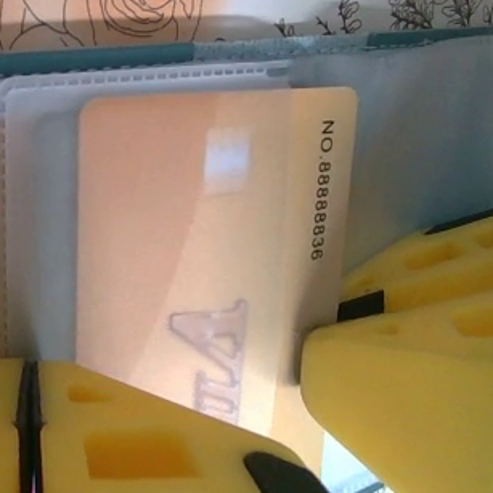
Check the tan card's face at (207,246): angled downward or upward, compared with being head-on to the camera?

downward

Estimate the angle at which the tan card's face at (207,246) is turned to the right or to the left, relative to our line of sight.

to the right by 40°

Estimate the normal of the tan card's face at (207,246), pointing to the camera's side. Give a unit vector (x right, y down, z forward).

(0.66, 0.28, -0.70)

